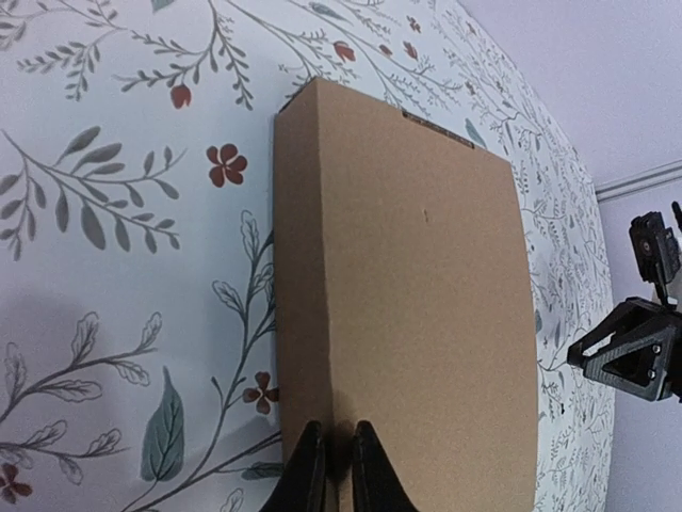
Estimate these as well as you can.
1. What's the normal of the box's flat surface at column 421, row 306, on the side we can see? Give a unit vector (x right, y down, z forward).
(0.56, -0.20, -0.80)
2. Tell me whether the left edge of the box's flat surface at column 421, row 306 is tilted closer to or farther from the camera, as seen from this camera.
closer to the camera
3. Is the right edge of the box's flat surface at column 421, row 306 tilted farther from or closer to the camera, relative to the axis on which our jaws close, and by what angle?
farther from the camera by 34°
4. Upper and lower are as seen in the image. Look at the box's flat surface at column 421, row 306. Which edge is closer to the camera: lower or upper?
the lower edge
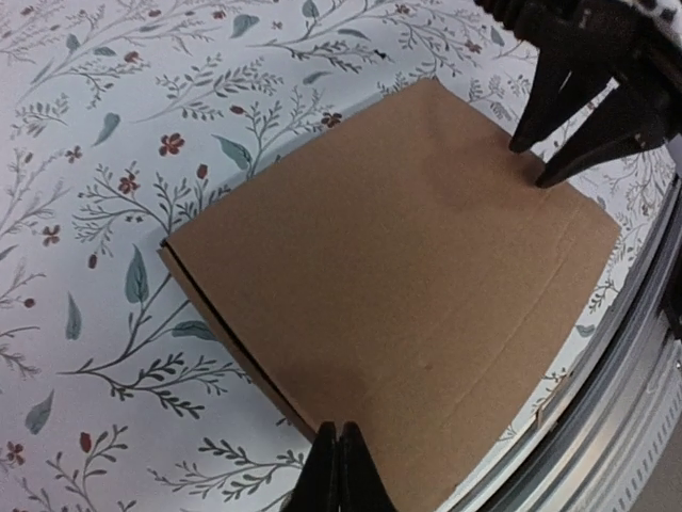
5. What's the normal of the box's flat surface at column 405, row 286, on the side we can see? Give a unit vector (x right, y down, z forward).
(0.02, -0.49, -0.87)
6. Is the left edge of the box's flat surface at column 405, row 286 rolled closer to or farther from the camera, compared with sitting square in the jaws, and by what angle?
closer to the camera by 1°
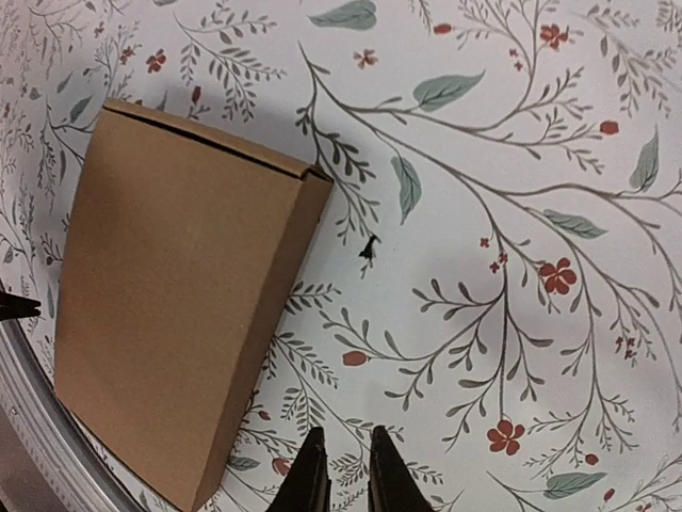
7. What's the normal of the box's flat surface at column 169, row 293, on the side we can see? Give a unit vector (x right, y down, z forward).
(-0.26, 0.06, -0.96)
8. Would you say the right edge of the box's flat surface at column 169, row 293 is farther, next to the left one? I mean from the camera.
no
